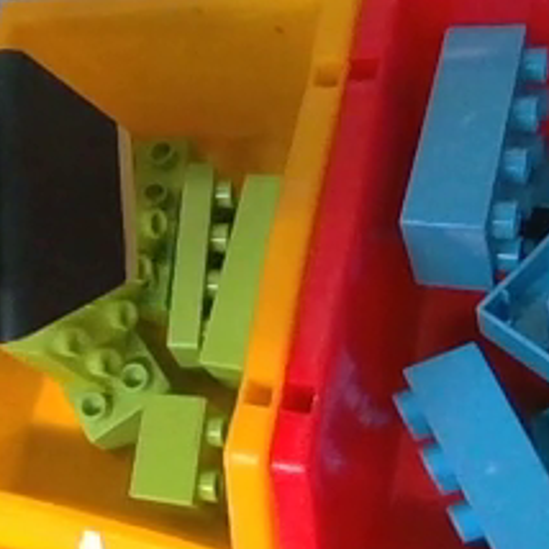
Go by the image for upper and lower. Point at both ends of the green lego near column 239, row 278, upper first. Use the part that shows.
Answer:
column 264, row 174 and column 215, row 381
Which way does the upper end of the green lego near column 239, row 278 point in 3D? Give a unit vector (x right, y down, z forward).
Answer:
(0.20, -0.92, 0.33)
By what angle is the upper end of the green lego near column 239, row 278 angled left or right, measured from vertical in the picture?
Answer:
13° right
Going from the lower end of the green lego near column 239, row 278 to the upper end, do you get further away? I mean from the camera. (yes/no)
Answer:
Yes
